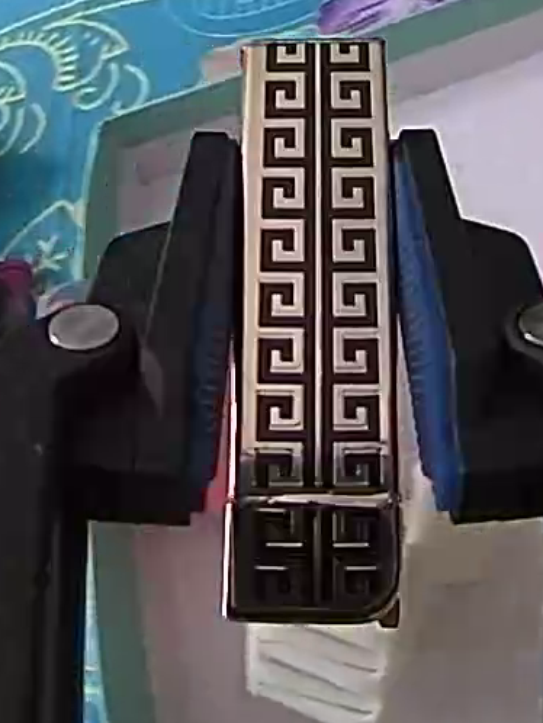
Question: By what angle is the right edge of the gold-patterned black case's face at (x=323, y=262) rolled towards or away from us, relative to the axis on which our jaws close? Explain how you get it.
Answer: Normal (right, down, forward): [0.05, -0.23, -0.97]
Line between the fingertips: [1.00, 0.01, -0.03]
Result: 4° away

